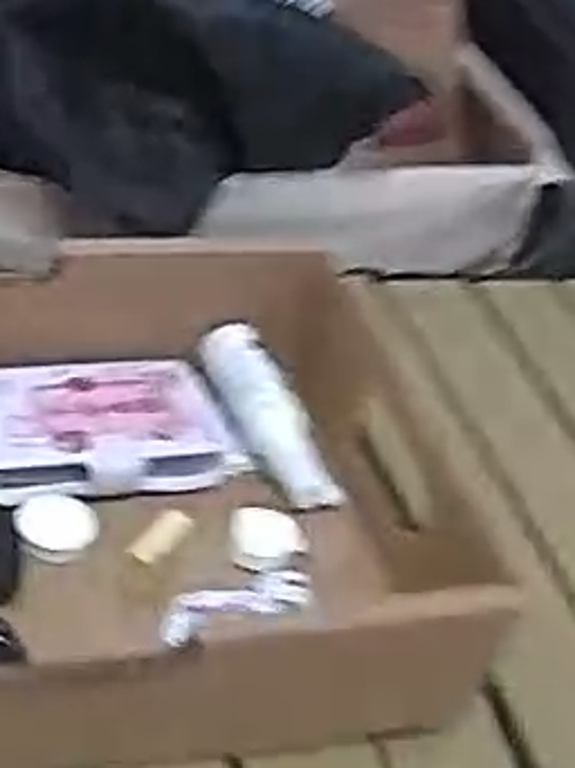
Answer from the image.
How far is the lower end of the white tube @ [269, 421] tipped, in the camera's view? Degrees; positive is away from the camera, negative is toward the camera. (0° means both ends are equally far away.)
-31
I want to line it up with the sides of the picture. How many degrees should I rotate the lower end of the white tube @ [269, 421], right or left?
turn it 31° left
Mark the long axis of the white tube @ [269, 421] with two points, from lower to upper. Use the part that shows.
[324, 514] and [212, 330]
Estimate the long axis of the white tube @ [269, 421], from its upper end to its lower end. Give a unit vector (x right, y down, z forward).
[0.46, 0.72, -0.52]
